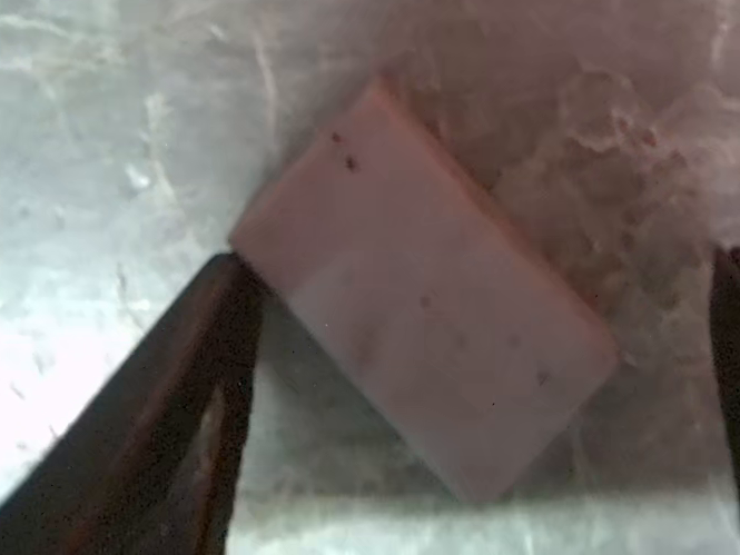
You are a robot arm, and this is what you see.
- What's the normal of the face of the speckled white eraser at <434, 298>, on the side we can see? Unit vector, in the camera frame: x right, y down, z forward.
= x=-0.12, y=0.43, z=-0.90
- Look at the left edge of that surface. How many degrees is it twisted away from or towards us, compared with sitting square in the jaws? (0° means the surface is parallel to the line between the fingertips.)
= Towards us by 1°
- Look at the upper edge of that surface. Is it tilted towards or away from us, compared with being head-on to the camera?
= Towards us
